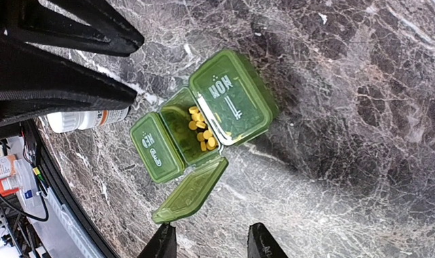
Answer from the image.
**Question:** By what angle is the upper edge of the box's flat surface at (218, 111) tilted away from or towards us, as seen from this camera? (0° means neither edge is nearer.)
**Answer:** Towards by 9 deg.

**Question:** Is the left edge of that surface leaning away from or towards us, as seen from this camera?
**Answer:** Away.

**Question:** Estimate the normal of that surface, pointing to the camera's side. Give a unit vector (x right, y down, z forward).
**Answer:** [-0.48, 0.20, -0.85]

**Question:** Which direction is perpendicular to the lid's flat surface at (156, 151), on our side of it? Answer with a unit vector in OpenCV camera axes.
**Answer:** [-0.50, 0.22, -0.84]

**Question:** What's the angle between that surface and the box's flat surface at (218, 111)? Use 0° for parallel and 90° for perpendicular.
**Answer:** 1 deg.

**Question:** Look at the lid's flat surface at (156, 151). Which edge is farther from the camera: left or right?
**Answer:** Left.

